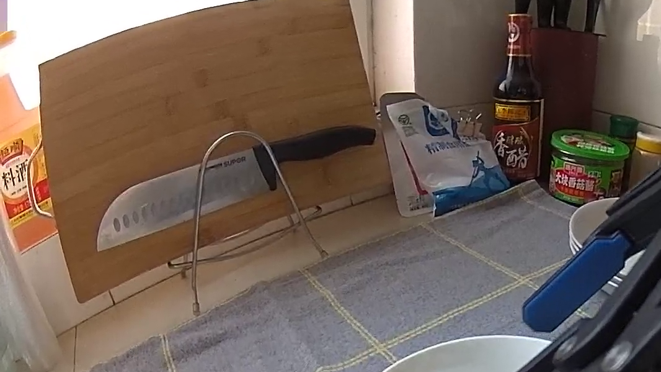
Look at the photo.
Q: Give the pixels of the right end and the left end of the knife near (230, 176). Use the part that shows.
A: (374, 130) and (94, 241)
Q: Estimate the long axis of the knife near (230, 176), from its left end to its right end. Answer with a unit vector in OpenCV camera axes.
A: x=0.91, y=-0.29, z=0.30
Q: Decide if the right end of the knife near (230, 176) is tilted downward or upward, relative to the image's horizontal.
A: up
